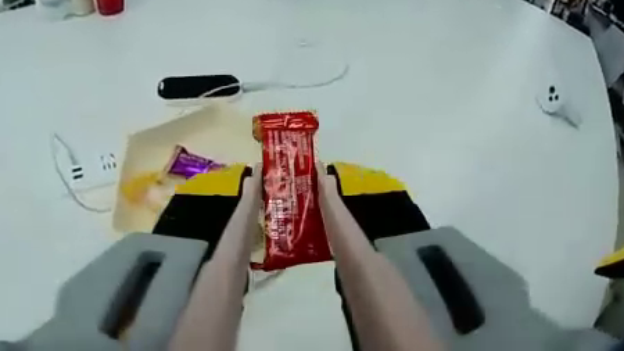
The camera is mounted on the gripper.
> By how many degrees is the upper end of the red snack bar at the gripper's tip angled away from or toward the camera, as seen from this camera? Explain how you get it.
Ends: upper (284, 112); lower (297, 268)
Axis, lower to upper (right, down, forward): (-0.12, -0.90, 0.42)
Result: 24 deg away from the camera
